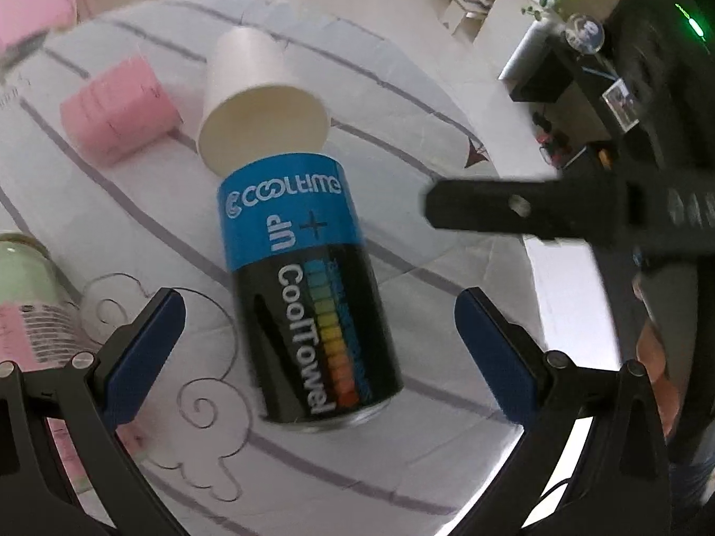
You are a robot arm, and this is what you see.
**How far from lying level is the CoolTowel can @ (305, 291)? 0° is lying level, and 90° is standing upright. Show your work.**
Ends: upper (277, 154); lower (336, 424)
Axis, lower to upper (right, down, forward): (-0.25, -0.96, 0.16)
Up: (0.21, -0.25, -0.94)
Result: 2°.

